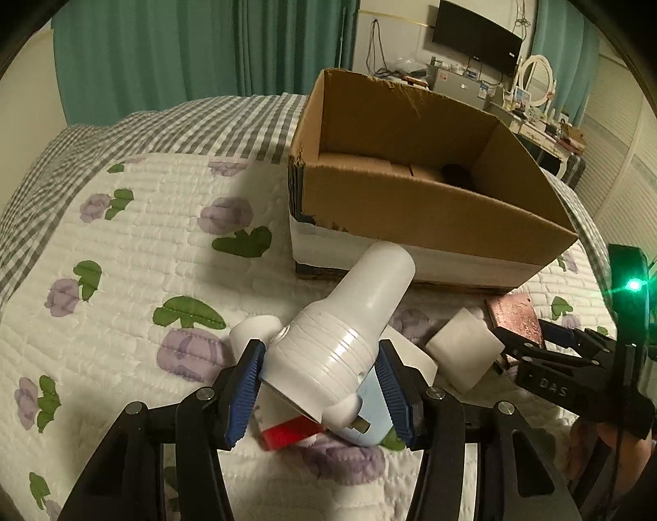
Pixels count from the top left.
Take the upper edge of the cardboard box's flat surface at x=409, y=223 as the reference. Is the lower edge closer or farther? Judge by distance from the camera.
farther
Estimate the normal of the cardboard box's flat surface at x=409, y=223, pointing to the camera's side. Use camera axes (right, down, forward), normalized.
[-0.04, 0.84, -0.55]
